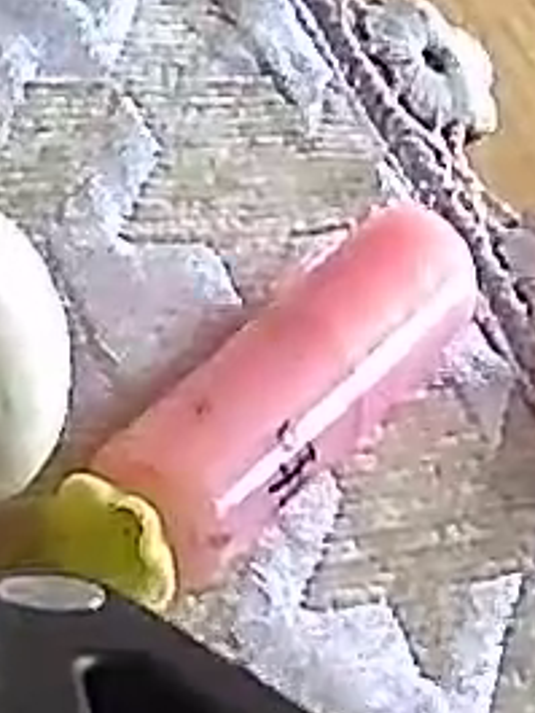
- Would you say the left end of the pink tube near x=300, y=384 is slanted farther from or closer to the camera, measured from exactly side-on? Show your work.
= Ends: left x=137, y=529; right x=456, y=232
Axis, right to left (right, down, forward): (-0.54, 0.44, -0.72)
Result: closer
